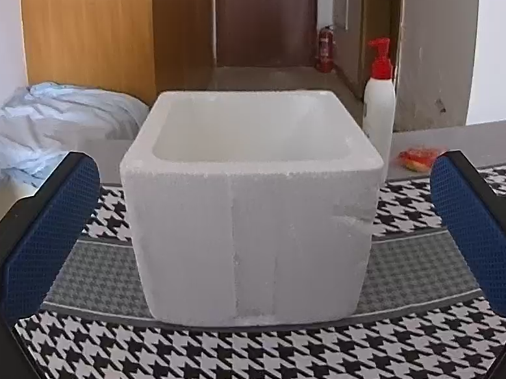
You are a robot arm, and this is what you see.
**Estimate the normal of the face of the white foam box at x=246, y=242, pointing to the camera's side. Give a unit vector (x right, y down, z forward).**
x=0.04, y=0.53, z=-0.85

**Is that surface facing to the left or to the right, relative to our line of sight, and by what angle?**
2° right

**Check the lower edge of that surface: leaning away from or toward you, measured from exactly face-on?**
away

